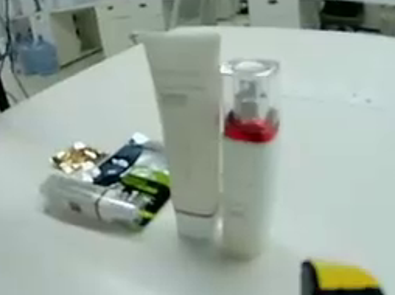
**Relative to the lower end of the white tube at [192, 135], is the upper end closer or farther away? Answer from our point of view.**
closer

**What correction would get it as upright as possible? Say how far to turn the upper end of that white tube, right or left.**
turn it 2 degrees left

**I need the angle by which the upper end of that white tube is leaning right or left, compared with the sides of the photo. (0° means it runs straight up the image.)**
3 degrees left

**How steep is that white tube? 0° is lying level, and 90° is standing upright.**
87 degrees

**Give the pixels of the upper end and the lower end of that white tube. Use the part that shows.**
[184, 29] and [195, 240]

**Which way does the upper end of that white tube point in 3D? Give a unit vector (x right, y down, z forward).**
(-0.04, -0.88, -0.48)

